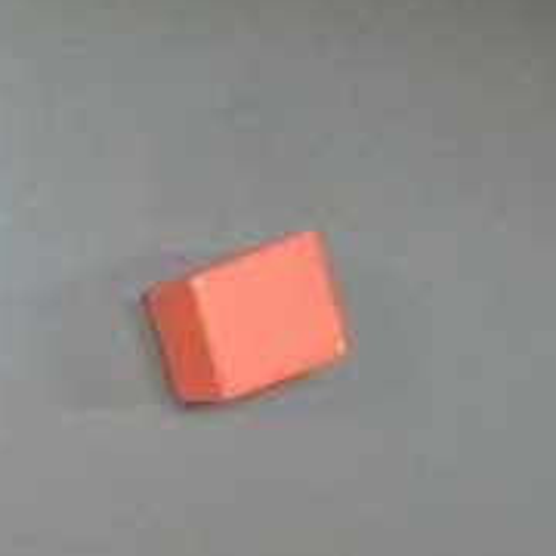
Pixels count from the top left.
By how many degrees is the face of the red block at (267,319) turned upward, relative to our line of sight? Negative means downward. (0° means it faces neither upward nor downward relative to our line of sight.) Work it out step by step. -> Normal (right, down, forward): (0.42, -0.11, -0.90)
Result: 5
